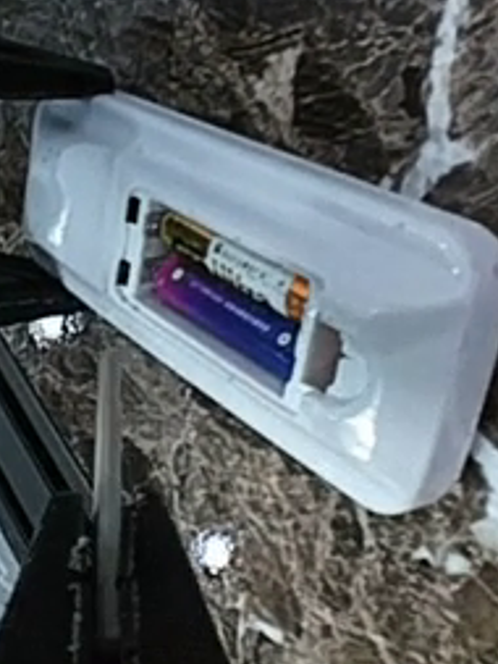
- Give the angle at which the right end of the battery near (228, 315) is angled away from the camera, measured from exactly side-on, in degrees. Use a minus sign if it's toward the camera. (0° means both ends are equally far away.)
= -42
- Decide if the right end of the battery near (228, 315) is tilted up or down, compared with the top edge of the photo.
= Down.
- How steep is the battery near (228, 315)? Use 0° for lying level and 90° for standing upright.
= 1 degree.
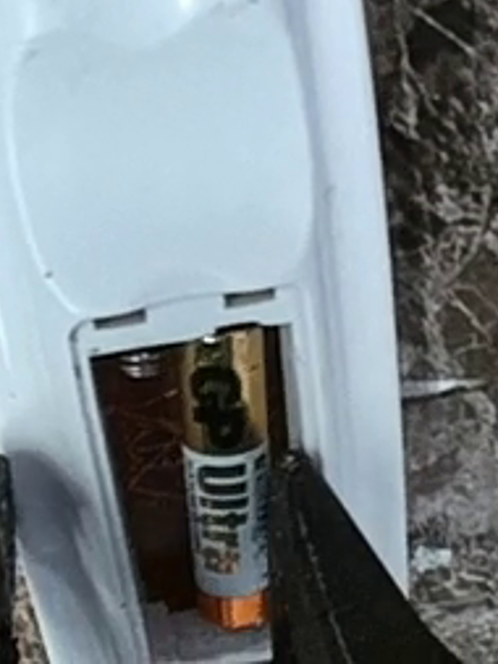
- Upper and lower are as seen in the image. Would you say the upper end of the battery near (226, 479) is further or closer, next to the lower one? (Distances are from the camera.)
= Closer.
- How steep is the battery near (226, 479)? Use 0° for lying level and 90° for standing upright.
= 3 degrees.
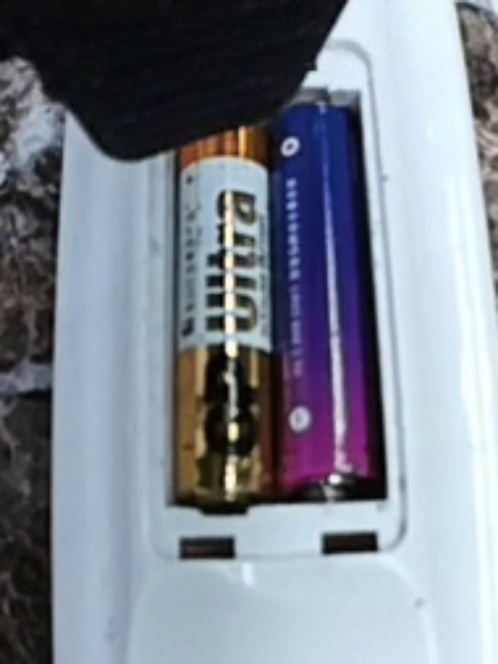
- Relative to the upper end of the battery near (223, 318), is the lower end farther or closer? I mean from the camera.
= Closer.
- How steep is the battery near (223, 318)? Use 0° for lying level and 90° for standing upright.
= 1 degree.
